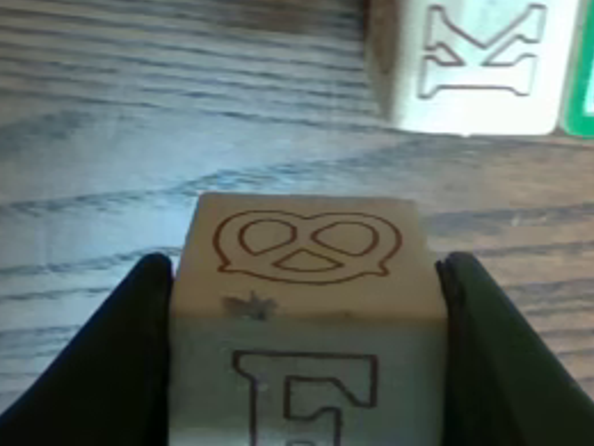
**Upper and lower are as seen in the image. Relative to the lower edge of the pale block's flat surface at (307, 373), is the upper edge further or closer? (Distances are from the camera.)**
Closer.

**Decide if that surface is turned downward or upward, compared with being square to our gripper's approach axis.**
Up.

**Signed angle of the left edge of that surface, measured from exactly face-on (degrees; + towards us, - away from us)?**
1

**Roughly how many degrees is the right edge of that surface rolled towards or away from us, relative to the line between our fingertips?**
0°.

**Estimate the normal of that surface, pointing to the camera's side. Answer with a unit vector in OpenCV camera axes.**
[0.00, 0.36, -0.93]

